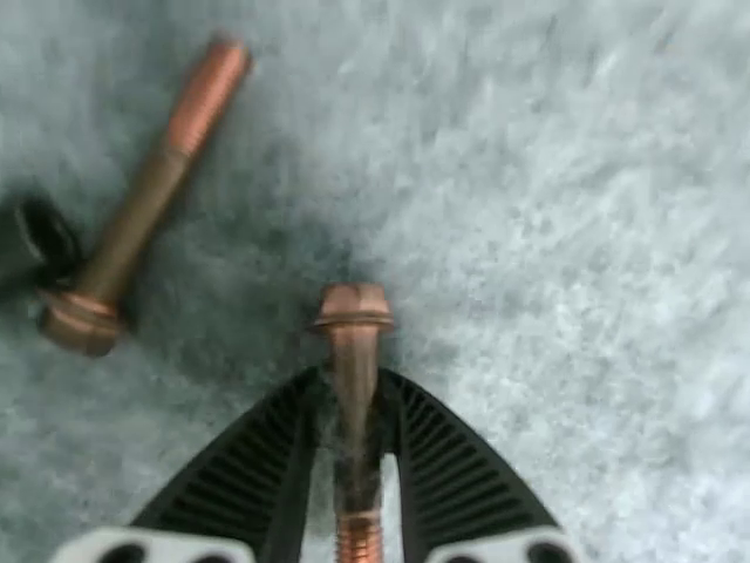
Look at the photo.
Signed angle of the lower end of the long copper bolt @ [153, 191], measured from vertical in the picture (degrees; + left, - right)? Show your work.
Ends: lower [66, 347]; upper [236, 40]
Result: 29
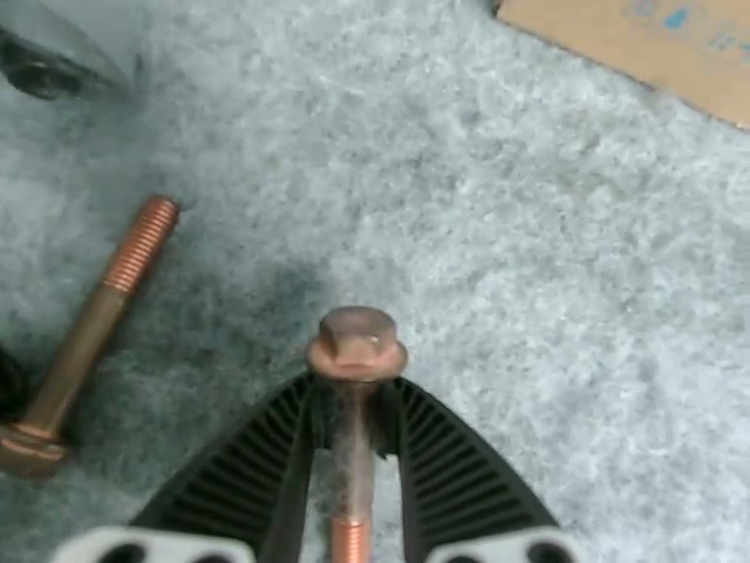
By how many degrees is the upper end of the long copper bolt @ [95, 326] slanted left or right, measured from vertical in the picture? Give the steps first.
Ends: upper [166, 197]; lower [16, 474]
Result: Right by 28°.
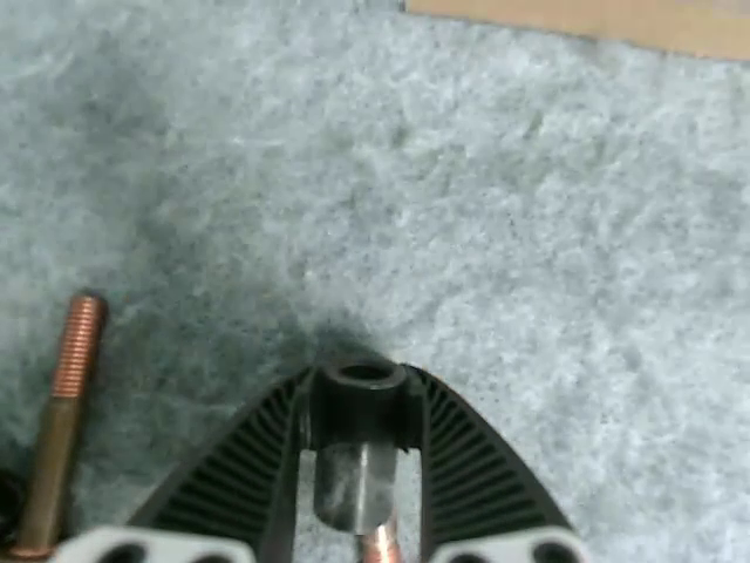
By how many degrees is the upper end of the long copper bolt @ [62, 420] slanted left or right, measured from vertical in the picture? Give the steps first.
Ends: upper [89, 295]; lower [35, 560]
Result: Right by 11°.
